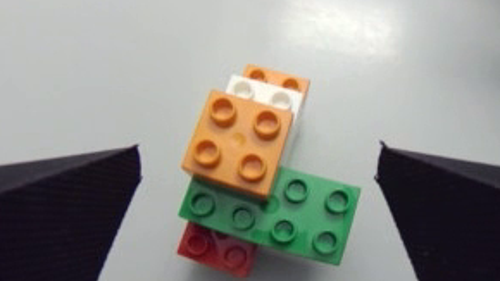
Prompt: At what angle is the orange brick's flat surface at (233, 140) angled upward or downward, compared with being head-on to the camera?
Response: Upward by 17°.

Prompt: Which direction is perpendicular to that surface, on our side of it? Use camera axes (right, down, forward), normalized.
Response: [-0.04, -0.29, -0.95]

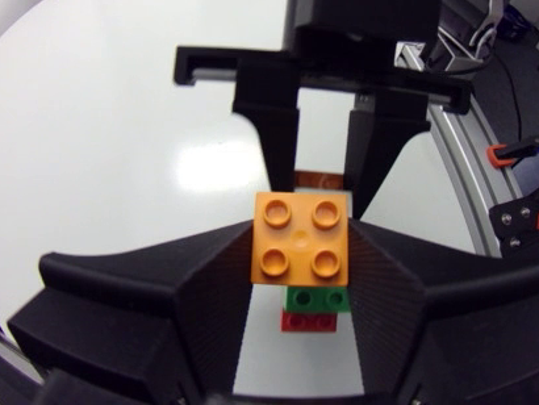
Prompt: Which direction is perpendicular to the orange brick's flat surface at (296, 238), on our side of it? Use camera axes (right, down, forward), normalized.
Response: [-0.05, -0.24, -0.97]

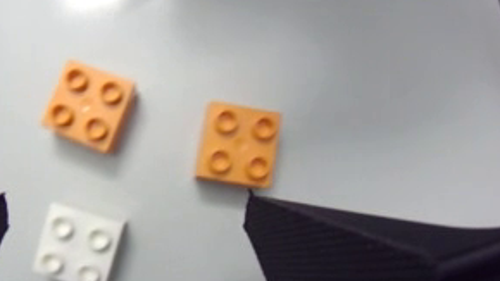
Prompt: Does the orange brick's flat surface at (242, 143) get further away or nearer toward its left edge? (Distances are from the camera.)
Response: Nearer.

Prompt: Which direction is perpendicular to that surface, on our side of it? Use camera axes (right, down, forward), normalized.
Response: [0.22, -0.09, -0.97]

